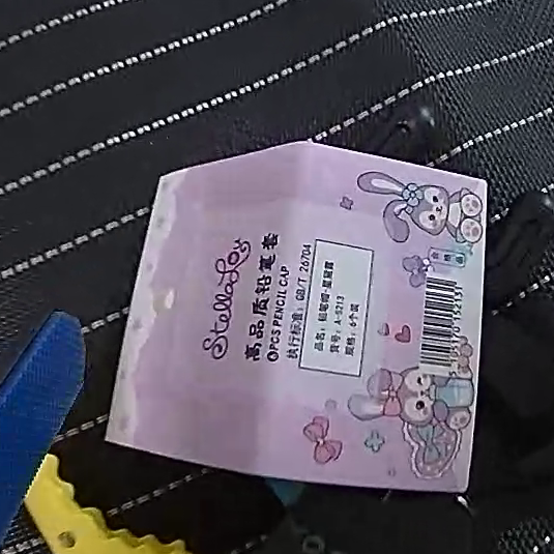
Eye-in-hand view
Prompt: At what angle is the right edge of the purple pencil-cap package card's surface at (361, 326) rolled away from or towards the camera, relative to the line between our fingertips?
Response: Away by 14°

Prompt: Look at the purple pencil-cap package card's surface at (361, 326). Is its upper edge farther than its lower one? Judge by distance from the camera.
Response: Yes

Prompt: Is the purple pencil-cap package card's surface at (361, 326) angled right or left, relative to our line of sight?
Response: Right

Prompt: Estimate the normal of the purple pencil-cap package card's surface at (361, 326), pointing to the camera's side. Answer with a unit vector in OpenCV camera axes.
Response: x=0.17, y=-0.23, z=-0.96

